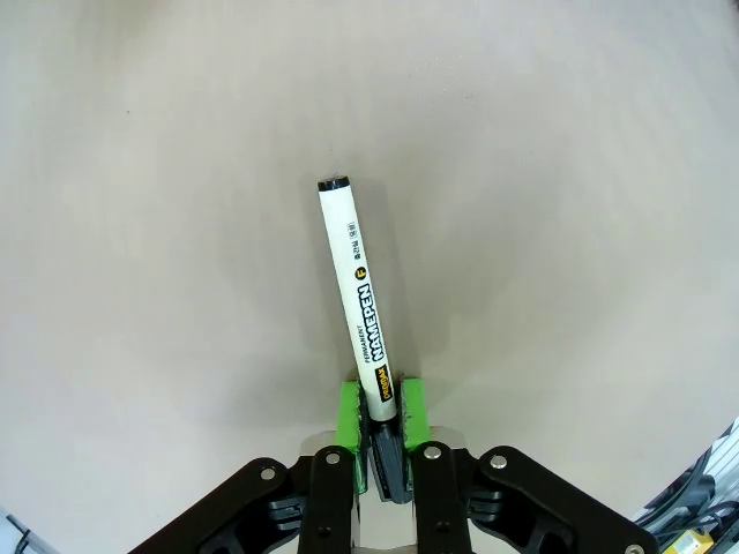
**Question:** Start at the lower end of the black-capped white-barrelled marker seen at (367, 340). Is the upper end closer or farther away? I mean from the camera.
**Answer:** closer

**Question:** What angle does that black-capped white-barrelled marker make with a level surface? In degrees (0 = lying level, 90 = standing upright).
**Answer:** 4 degrees

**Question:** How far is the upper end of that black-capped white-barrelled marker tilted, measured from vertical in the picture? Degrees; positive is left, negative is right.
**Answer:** 11

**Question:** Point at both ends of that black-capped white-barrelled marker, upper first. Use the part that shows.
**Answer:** (336, 177) and (399, 503)

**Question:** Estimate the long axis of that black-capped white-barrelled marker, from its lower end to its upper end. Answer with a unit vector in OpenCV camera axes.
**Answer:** x=-0.17, y=-0.95, z=-0.26

